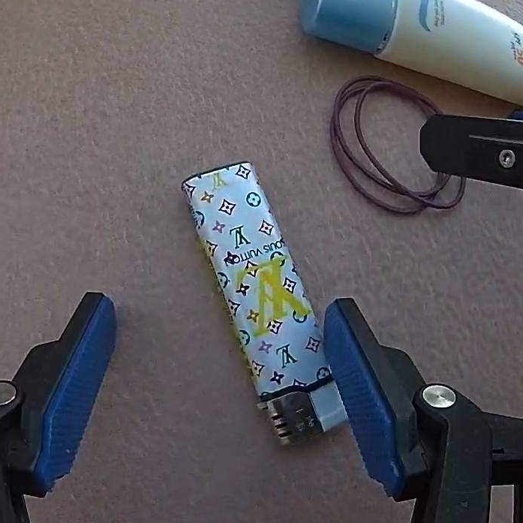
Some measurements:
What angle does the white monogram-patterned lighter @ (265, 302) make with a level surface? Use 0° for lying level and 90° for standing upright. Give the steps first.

Ends: lower (314, 435); upper (216, 167)
Axis, upper to lower (right, down, forward): x=0.34, y=0.93, z=-0.10
Up: x=0.23, y=-0.20, z=-0.95
Result: 1 degree

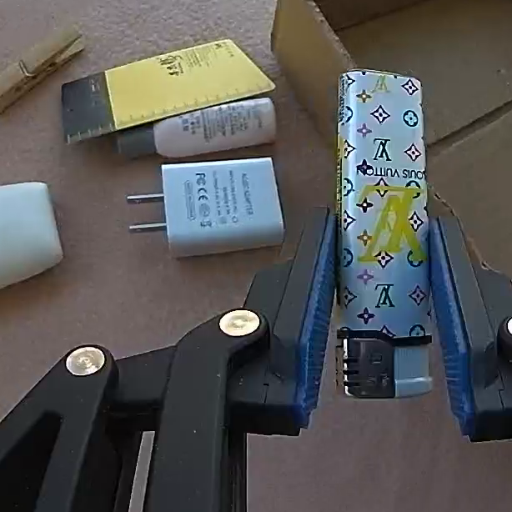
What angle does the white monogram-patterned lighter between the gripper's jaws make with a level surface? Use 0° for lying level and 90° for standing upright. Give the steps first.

Ends: upper (376, 70); lower (389, 398)
Axis, lower to upper (right, down, forward): x=0.05, y=-0.98, z=0.19
Up: x=0.05, y=-0.24, z=-0.97
Result: 3 degrees

